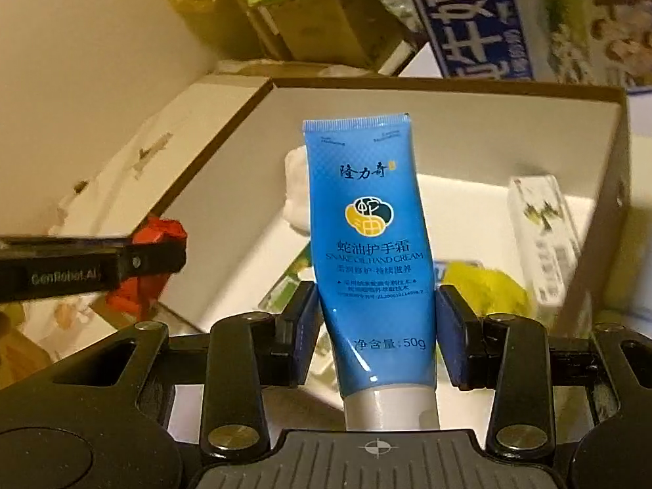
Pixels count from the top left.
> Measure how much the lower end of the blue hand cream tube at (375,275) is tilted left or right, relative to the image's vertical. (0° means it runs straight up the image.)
7 degrees right
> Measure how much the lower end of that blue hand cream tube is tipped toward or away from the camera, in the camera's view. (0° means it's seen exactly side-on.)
4 degrees toward the camera
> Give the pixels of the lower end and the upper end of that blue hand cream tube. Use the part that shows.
(396,434) and (355,114)
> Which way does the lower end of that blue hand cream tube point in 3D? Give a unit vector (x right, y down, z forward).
x=0.11, y=0.99, z=-0.13
